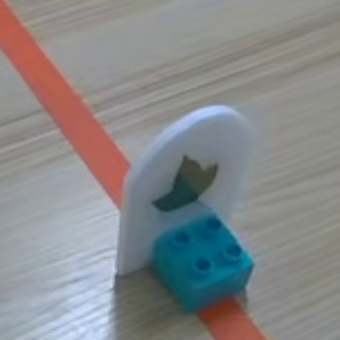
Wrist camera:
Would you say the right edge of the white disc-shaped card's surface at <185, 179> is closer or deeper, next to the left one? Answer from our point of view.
deeper
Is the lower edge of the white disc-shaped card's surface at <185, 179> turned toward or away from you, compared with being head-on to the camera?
away
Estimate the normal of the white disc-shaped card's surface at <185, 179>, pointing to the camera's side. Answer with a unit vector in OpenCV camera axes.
(0.54, 0.66, -0.53)
